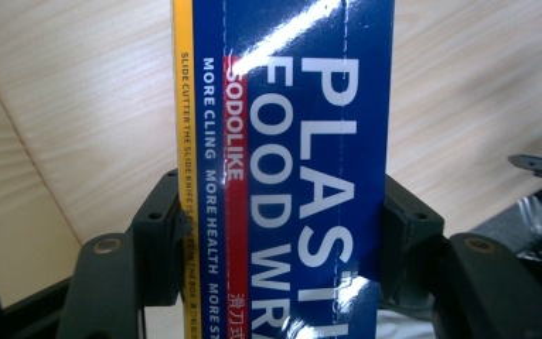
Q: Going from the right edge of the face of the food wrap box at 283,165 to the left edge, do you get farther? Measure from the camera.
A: no
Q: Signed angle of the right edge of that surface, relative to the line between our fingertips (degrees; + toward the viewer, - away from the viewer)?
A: -4
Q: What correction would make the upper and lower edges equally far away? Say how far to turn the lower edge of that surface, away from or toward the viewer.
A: turn it 8° toward the viewer
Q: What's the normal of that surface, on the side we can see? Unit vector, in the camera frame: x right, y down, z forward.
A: x=0.17, y=0.15, z=-0.98
